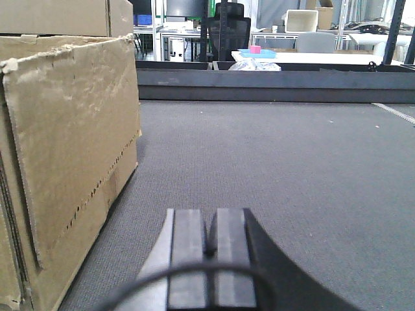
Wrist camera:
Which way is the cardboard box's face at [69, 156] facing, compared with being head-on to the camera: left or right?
right

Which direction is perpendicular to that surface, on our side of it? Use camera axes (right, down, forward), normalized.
x=1.00, y=0.06, z=0.01

